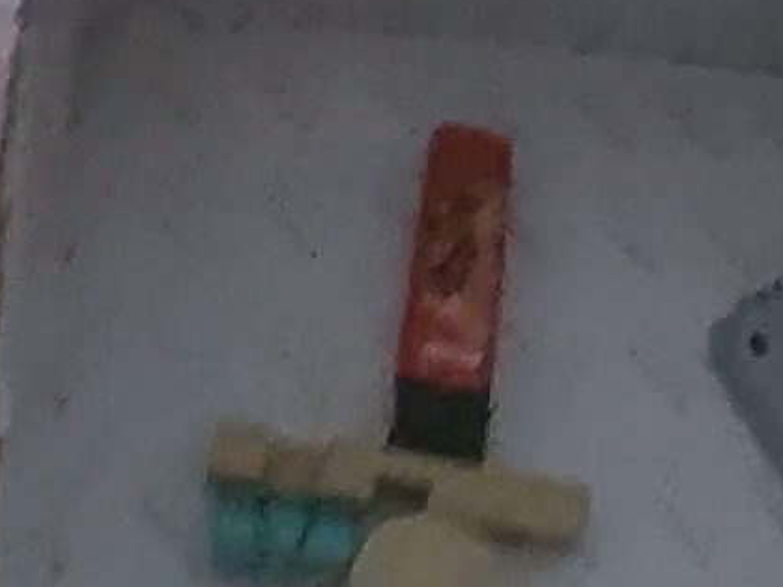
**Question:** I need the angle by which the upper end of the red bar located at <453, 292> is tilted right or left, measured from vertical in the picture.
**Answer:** Right by 6 degrees

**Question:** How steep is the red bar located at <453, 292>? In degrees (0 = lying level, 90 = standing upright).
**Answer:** 23 degrees

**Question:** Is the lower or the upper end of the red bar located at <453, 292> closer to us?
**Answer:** Lower

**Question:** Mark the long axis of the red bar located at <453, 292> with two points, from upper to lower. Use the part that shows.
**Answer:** <469, 124> and <435, 460>

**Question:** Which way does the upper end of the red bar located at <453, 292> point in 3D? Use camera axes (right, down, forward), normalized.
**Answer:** x=0.11, y=-0.86, z=0.50

